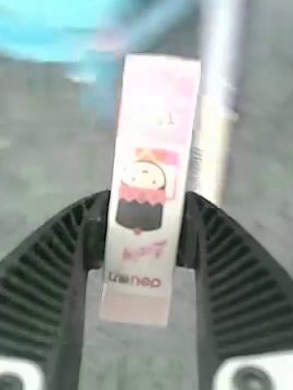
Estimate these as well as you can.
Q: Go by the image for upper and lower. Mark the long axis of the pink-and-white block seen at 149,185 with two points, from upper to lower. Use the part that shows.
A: 164,55 and 133,324
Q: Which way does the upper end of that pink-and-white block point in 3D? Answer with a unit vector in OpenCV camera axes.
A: [0.11, -0.96, -0.26]
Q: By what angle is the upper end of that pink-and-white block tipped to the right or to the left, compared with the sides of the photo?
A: To the right by 7°.
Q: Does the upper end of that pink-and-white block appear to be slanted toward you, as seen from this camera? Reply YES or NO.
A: YES
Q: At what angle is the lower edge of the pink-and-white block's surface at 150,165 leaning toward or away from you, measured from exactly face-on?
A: Away from me by 11°.
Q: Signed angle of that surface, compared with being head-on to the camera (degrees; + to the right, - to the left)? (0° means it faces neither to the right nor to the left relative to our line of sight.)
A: 0
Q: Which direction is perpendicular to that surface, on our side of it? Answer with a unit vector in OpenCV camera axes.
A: [-0.01, 0.25, -0.97]
